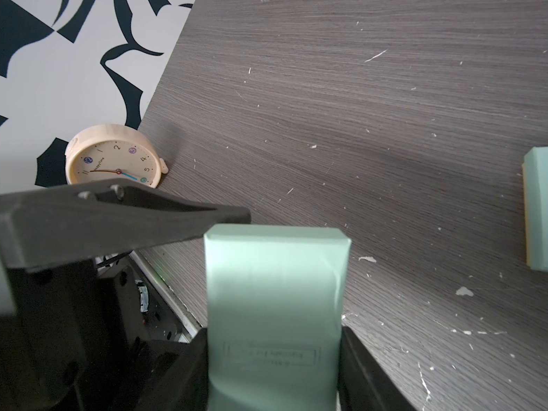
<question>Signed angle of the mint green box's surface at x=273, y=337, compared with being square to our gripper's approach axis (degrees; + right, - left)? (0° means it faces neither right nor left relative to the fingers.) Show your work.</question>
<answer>Normal (right, down, forward): (-0.10, 0.07, -0.99)
Fingers: (0.03, -0.45, 0.89)
Result: -4</answer>
